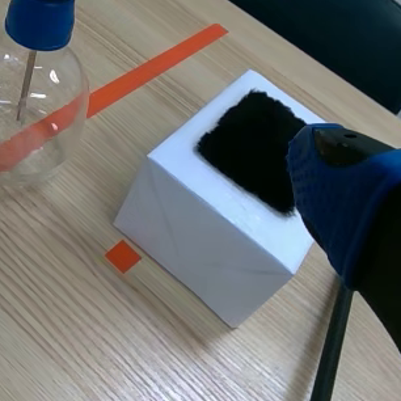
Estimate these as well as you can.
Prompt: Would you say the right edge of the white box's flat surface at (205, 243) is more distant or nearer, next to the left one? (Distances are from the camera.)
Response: Nearer

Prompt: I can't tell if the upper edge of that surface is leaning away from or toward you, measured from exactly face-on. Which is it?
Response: Toward me

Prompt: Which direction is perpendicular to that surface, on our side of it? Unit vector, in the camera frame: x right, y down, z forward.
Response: [-0.50, 0.52, -0.69]

